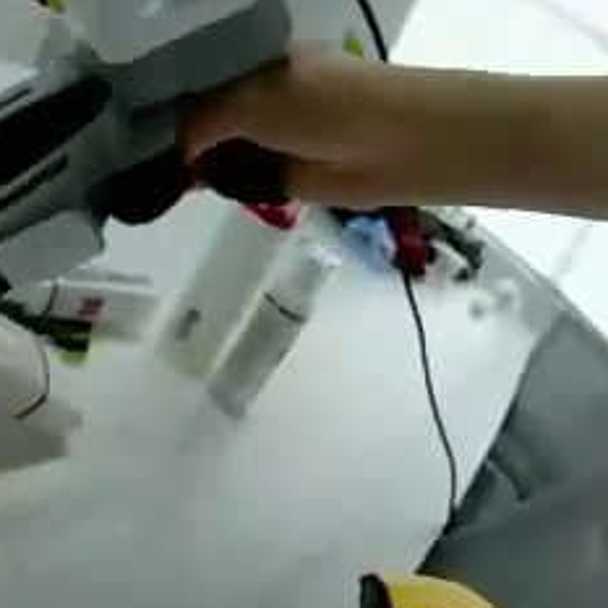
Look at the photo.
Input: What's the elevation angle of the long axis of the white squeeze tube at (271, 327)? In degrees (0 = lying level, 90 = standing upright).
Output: 88°.
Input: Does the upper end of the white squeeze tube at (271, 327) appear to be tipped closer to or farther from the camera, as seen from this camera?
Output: Closer to the camera.
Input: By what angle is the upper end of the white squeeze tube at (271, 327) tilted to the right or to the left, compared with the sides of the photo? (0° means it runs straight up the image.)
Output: To the right by 33°.
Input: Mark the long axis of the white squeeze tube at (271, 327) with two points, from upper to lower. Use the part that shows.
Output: (322, 247) and (218, 406)
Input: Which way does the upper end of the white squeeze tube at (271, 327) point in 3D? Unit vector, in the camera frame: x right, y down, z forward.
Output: (0.54, -0.80, -0.27)
